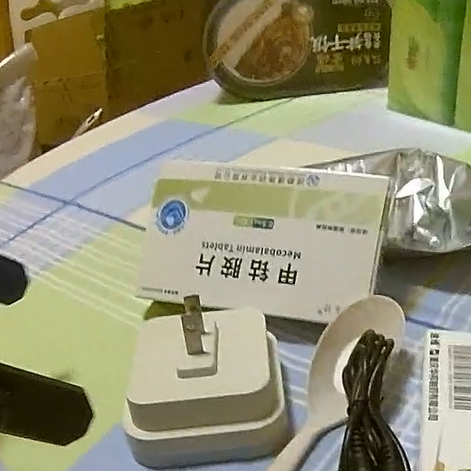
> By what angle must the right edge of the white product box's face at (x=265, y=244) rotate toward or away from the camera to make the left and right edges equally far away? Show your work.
Normal (right, down, forward): (-0.36, -0.23, -0.91)
Result: Turn it away from the camera by 18 degrees
